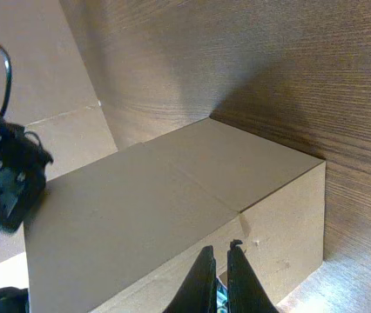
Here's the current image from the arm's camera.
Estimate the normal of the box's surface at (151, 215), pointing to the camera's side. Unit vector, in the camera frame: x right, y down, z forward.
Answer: [-0.20, -0.87, -0.45]
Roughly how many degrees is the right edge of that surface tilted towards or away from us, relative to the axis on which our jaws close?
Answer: Towards by 8 degrees
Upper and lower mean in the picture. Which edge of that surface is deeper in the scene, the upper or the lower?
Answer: Upper
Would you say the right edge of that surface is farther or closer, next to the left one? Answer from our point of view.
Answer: Closer
